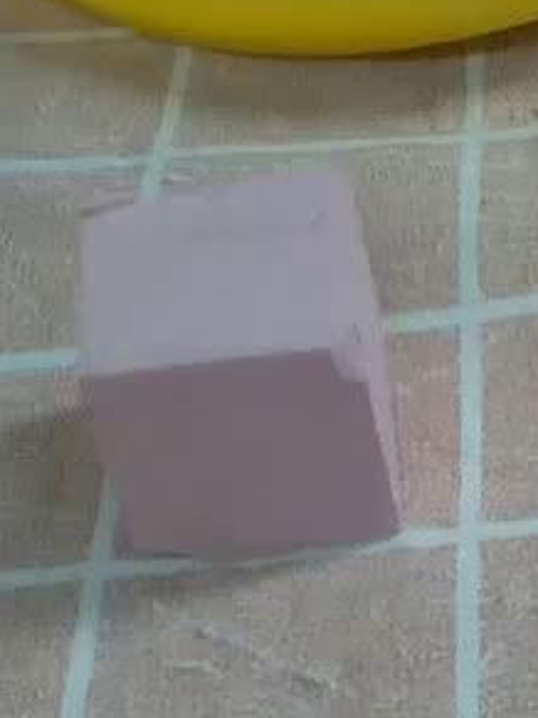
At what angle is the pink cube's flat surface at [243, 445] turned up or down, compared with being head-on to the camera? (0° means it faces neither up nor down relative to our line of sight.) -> 46° down
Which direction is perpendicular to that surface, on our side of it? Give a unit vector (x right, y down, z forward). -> (-0.03, 0.69, -0.72)
